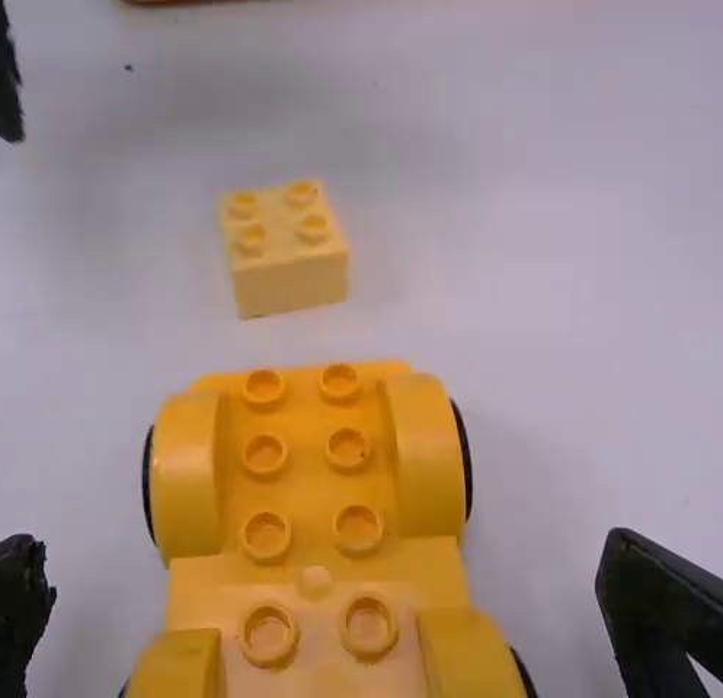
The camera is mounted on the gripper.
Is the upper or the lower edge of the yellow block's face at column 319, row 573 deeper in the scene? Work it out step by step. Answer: Normal (right, down, forward): (0.03, -0.67, -0.74)
Result: The upper edge
